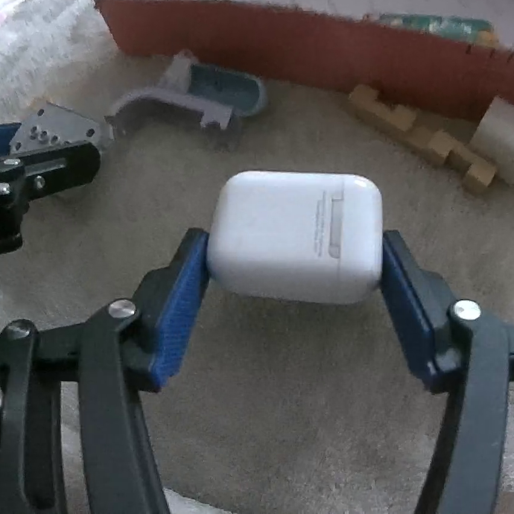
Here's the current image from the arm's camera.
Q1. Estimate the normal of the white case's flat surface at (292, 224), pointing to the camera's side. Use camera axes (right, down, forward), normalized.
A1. x=-0.17, y=-0.31, z=-0.94

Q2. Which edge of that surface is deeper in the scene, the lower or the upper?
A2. the upper edge

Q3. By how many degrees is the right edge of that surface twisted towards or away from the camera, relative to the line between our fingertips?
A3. towards the camera by 6 degrees

